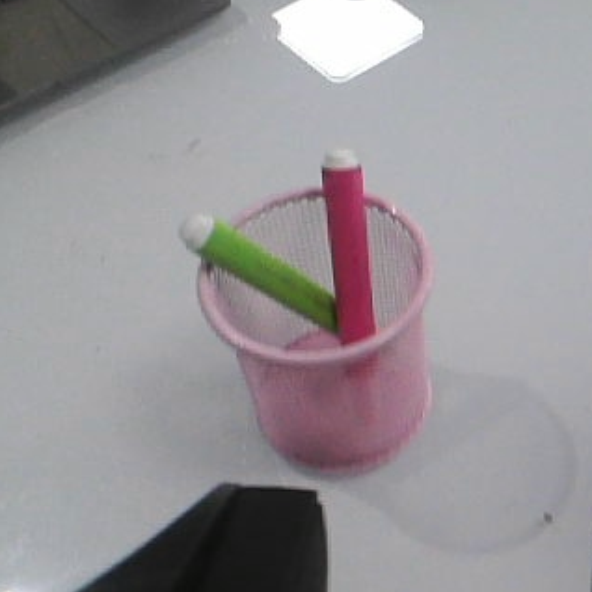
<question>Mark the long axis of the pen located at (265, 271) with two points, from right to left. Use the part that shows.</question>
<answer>(344, 317) and (182, 223)</answer>
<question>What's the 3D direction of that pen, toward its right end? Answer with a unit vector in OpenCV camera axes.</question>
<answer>(0.67, 0.39, 0.64)</answer>
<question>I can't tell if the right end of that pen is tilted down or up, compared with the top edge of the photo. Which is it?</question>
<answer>down</answer>
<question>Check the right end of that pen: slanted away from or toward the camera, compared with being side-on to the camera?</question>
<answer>away</answer>
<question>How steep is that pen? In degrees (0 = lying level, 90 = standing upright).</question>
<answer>56°</answer>
